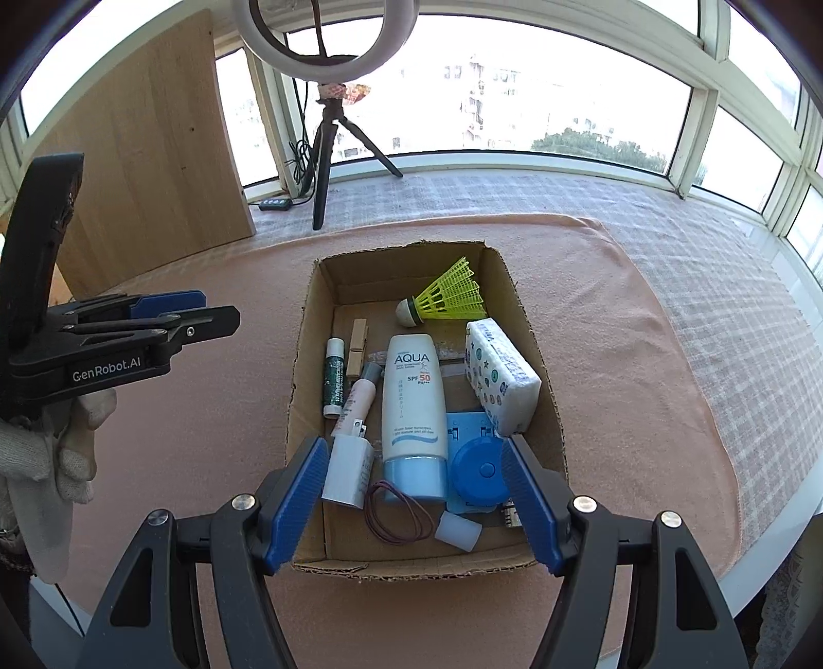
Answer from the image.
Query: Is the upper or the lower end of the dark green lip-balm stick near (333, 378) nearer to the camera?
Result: Lower.
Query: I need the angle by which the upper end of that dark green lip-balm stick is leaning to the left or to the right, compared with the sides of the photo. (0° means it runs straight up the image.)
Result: Right by 3 deg.
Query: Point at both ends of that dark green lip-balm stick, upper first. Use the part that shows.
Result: (336, 337) and (331, 418)
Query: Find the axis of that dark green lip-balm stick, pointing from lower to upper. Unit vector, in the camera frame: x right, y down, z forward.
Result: (-0.05, -0.85, 0.53)
